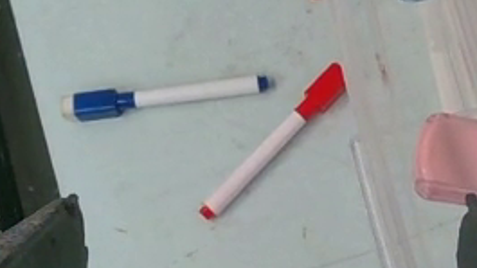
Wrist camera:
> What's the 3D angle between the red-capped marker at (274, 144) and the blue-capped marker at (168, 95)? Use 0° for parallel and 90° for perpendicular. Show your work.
Ends: lower (203, 217); upper (345, 71)
Axis, upper to lower (right, down, forward): x=-0.70, y=0.71, z=-0.09
Other ends: right (271, 82); left (61, 109)
Other axis, left to right: x=0.99, y=-0.12, z=-0.07
Result: 40 degrees
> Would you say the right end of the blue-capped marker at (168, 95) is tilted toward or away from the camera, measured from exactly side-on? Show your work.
Ends: right (271, 82); left (61, 109)
Axis, left to right (right, down, forward): x=0.99, y=-0.12, z=-0.07
Result: Toward
